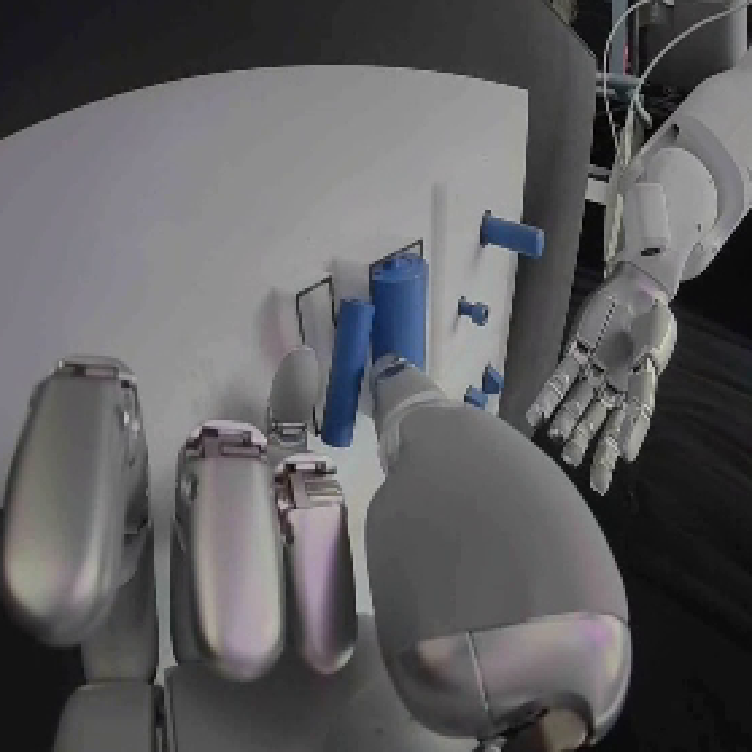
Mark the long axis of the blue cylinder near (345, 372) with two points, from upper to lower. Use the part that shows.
(356, 299) and (333, 445)
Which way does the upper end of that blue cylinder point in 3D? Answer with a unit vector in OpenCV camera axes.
x=0.21, y=-0.94, z=-0.25
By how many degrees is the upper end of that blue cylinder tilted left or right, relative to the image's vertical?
9 degrees right
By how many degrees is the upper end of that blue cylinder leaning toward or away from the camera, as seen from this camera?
16 degrees toward
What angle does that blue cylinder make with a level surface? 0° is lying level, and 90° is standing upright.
1 degree
